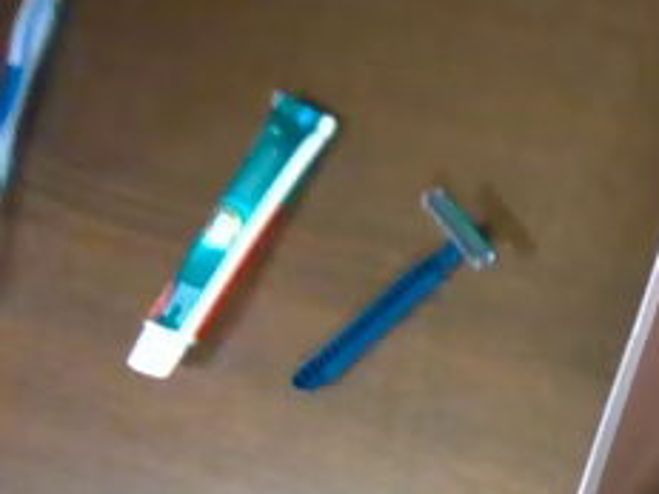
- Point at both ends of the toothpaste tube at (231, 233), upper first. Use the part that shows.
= (313, 105) and (142, 371)
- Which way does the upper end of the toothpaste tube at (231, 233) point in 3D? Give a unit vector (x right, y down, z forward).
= (0.48, -0.88, -0.02)
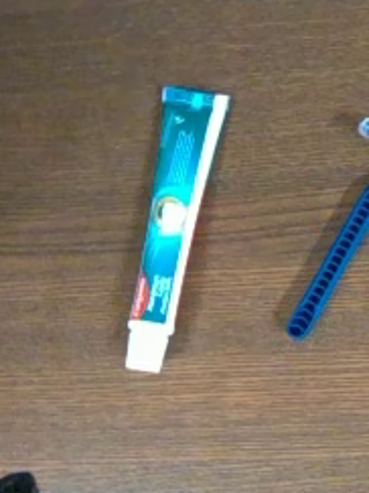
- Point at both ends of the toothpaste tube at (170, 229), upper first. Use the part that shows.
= (199, 88) and (141, 371)
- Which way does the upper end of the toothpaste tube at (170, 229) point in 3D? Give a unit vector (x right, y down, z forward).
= (0.19, -0.96, 0.22)
